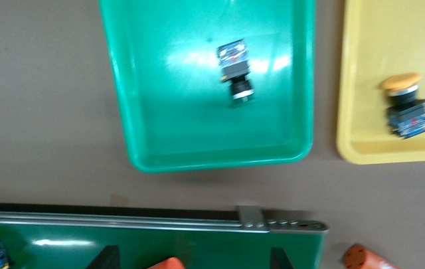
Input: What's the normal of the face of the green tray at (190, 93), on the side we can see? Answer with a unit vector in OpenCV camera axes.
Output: (-0.03, 0.20, -0.98)
